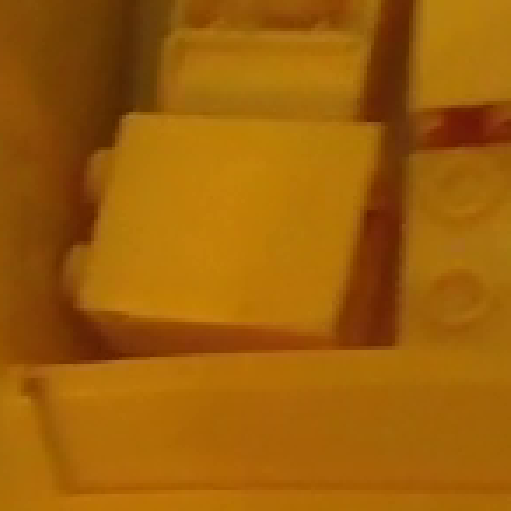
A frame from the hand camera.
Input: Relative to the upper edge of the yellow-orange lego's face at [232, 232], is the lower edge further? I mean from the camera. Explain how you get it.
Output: Normal (right, down, forward): [-0.13, -0.39, -0.91]
Result: no
